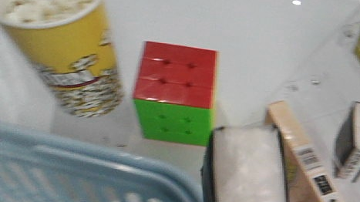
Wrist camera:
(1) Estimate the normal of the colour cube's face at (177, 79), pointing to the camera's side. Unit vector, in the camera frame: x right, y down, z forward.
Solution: (-0.03, -0.58, -0.82)
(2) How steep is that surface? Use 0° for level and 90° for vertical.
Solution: 1°
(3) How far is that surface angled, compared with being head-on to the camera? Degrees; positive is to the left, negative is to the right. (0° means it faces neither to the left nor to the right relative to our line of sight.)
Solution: 2
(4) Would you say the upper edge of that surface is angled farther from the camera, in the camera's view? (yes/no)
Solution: yes
